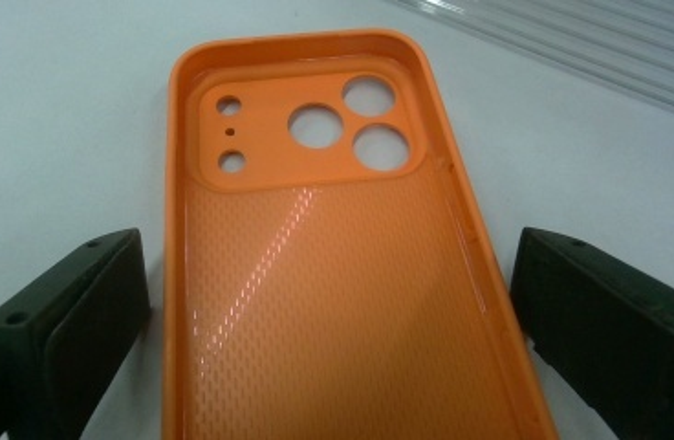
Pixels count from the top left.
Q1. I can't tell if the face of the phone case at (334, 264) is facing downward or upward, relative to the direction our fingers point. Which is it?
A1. up

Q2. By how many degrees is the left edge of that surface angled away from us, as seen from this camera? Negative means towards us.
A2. -7

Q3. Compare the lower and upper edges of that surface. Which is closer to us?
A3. lower

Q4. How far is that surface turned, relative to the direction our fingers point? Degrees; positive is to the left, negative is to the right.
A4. -1

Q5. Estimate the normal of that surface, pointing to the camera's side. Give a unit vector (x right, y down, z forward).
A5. x=0.13, y=-0.41, z=-0.90

